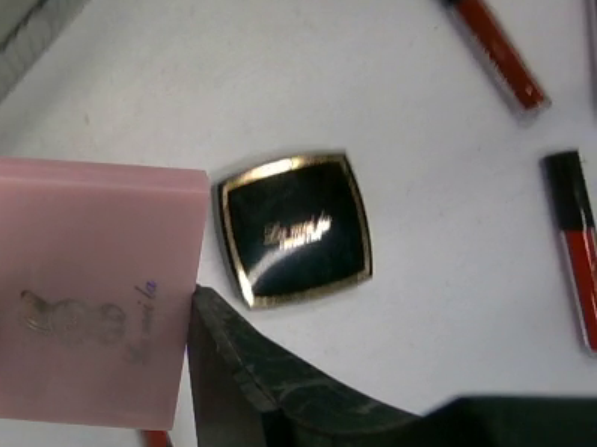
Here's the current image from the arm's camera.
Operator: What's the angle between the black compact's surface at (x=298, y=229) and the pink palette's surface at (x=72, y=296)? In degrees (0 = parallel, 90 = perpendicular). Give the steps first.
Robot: Normal (right, down, forward): x=0.29, y=0.08, z=-0.95
Other normal: x=0.24, y=0.44, z=-0.86
Result: 22°.
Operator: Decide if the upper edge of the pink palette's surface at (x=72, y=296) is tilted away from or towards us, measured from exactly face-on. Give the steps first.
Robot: Normal (right, down, forward): x=0.24, y=0.44, z=-0.86
Result: Towards.
